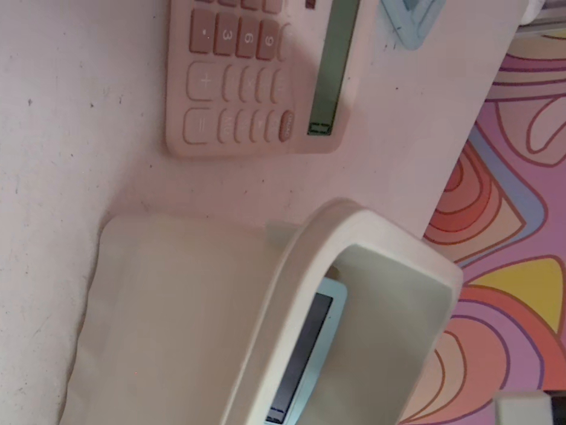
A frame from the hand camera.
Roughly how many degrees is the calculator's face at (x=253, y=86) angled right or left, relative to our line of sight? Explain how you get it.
Normal (right, down, forward): x=0.76, y=0.21, z=-0.61
Result: 46° right
